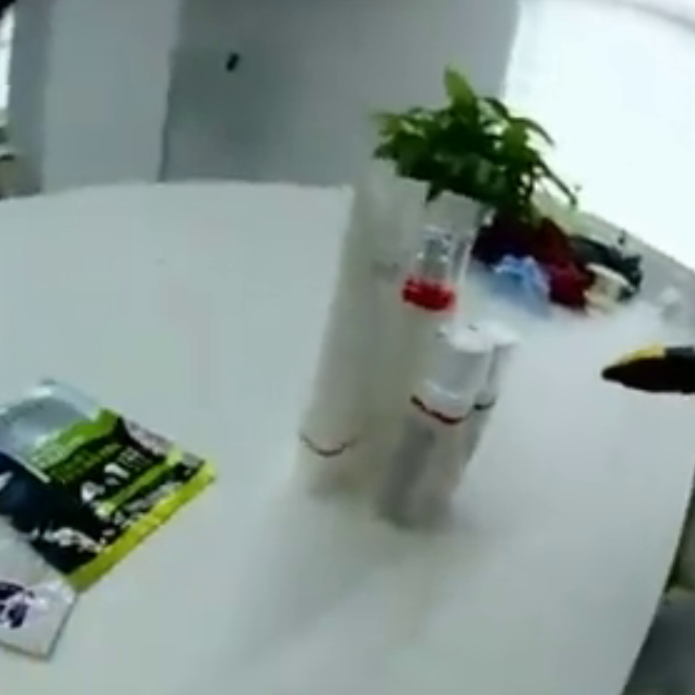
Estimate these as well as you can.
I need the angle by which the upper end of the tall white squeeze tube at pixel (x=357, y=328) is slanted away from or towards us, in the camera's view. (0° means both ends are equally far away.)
25 deg towards us
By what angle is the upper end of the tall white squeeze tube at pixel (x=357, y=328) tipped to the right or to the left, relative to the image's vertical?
13 deg to the right
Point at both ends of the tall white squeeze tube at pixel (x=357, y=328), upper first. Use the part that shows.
(x=390, y=166) and (x=317, y=491)
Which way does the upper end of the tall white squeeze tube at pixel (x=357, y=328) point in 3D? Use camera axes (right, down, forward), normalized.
(0.21, -0.88, -0.42)
